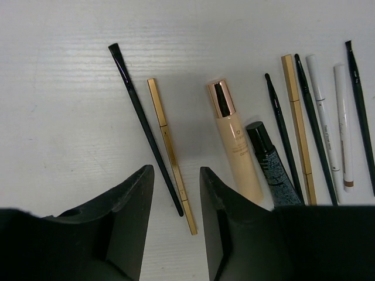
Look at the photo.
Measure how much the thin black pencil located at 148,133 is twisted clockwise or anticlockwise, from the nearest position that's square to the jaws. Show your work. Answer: Ends: upper 112,44; lower 182,215
Axis, lower to upper (right, down, forward): [-0.33, -0.91, -0.27]
Fingers: [0.00, -0.76, 0.65]
Result: anticlockwise by 23 degrees
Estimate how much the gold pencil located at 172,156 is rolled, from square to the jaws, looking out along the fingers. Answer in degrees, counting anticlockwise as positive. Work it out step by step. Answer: Ends: upper 150,78; lower 194,235
Axis, lower to upper (right, down, forward): [-0.24, -0.94, -0.26]
Fingers: [0.00, -0.76, 0.65]
Result: 17
